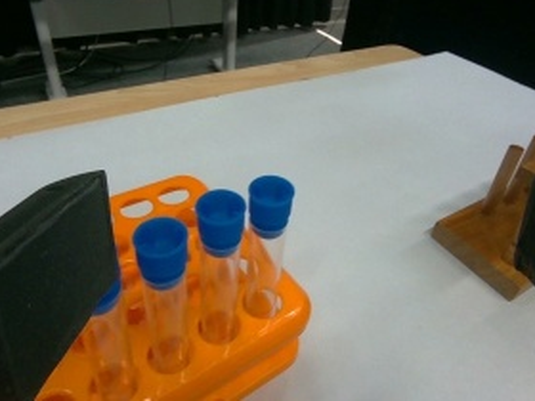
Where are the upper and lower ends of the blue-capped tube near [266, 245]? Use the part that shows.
[272, 176] and [260, 317]

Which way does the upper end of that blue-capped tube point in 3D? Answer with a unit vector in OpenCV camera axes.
x=0.06, y=-0.74, z=-0.67

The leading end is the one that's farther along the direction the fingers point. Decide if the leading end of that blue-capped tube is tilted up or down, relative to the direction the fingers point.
Down

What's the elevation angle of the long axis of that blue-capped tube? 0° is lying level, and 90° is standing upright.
87°

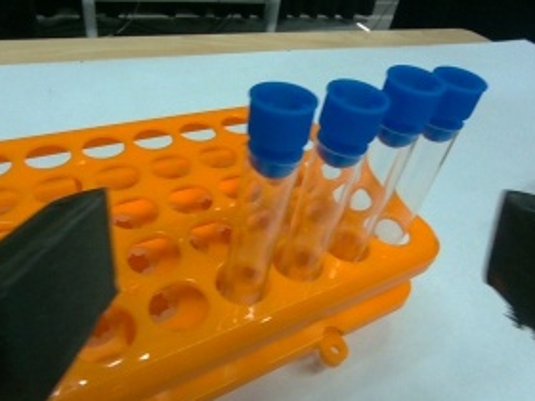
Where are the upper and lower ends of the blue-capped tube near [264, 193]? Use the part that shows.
[291, 84] and [238, 303]

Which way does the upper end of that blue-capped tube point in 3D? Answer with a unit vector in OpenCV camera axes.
x=0.18, y=-0.70, z=-0.70

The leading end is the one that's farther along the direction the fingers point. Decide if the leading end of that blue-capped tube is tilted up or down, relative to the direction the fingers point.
Down

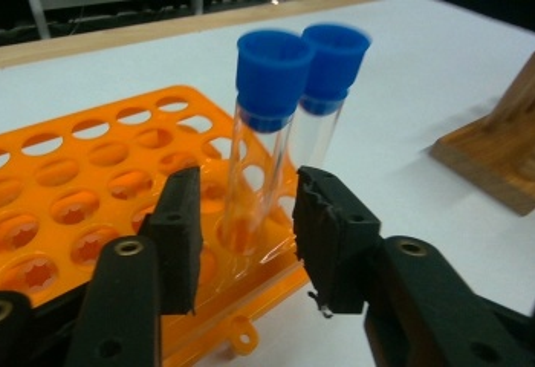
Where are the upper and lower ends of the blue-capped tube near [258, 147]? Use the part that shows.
[275, 30] and [242, 254]

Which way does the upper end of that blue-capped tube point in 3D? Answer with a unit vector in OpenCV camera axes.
x=0.13, y=-0.66, z=-0.74

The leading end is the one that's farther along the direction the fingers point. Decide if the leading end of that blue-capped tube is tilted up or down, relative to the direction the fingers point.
Down

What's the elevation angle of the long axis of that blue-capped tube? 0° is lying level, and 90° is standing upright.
86°

